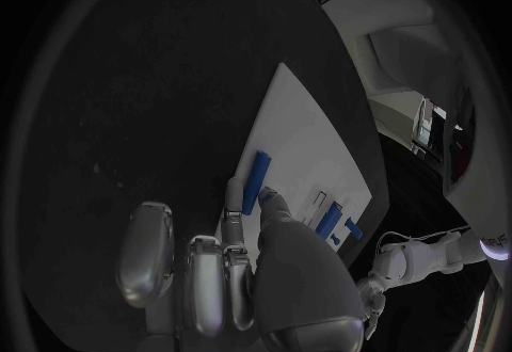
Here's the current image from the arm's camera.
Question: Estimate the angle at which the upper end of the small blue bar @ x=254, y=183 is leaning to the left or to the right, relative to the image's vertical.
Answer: Right by 18°

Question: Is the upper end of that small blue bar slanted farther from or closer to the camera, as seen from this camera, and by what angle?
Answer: Closer by 15°

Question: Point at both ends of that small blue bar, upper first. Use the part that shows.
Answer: x=264, y=152 and x=243, y=214

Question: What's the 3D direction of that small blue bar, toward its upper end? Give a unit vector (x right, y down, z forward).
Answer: (0.37, -0.90, -0.20)

